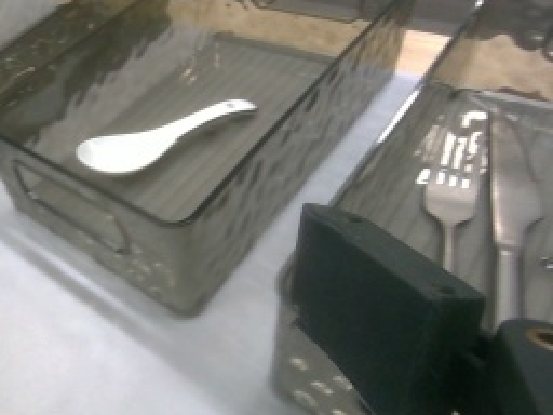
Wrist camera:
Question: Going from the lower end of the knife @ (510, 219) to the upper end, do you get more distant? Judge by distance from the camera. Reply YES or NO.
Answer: YES

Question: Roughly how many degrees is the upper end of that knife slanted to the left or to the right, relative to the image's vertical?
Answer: 0 deg

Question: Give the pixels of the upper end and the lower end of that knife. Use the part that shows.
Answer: (510, 112) and (510, 327)

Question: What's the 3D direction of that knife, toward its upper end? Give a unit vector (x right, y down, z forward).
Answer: [0.26, -0.70, 0.66]

